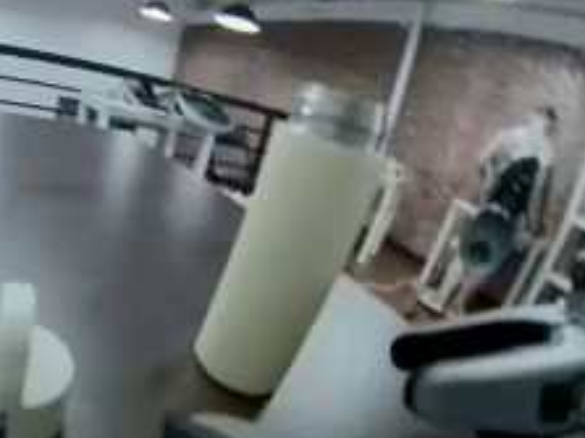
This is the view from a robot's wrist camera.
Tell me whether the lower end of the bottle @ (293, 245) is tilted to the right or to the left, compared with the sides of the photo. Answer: To the left
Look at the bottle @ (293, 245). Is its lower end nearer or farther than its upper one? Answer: Farther
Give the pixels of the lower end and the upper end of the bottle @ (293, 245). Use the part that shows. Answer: (229, 388) and (346, 93)
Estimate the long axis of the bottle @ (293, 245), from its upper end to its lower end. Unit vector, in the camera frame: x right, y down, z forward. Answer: [-0.35, 0.93, 0.09]
